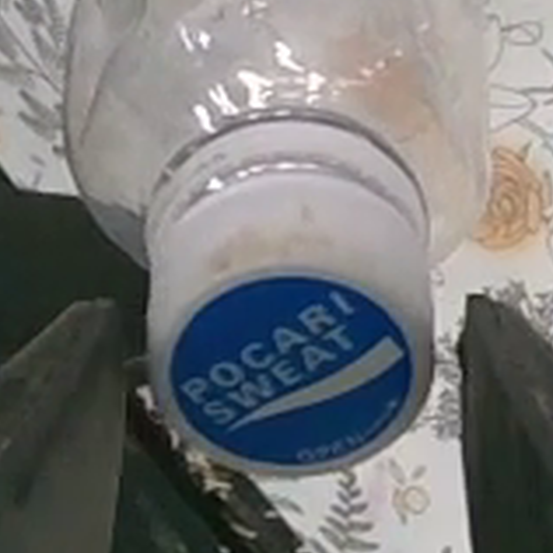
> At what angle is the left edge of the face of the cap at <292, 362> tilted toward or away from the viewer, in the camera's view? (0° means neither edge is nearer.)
1 deg away
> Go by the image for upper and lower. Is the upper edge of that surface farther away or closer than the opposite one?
Closer
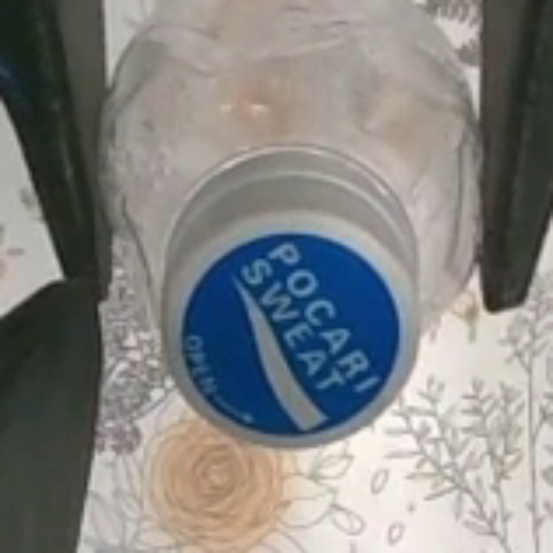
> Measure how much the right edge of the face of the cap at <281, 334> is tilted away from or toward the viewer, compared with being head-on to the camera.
0 deg
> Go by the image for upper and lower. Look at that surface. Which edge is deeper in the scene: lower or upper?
Lower
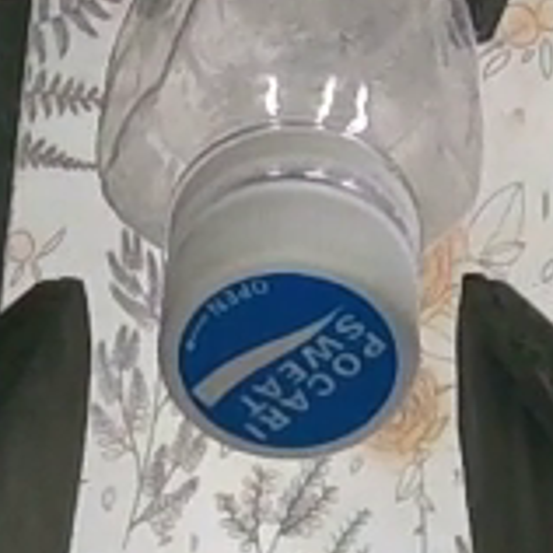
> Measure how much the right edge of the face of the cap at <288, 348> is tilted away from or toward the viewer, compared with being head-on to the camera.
2 deg away
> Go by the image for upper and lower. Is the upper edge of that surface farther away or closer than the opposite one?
Closer
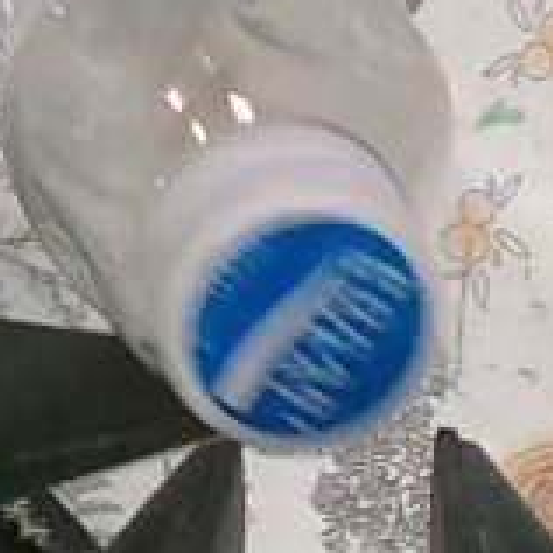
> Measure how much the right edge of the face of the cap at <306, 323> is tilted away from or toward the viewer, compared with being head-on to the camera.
8 deg away
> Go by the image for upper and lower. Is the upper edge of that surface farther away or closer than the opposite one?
Closer
